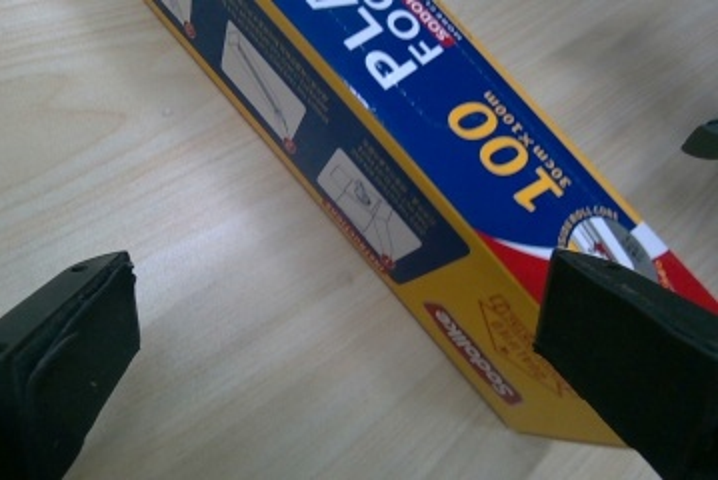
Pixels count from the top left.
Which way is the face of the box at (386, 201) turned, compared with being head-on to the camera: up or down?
down

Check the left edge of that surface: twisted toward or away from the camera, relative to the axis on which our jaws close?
away

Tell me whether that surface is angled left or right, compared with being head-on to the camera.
left

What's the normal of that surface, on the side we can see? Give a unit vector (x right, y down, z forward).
[-0.63, 0.56, -0.54]

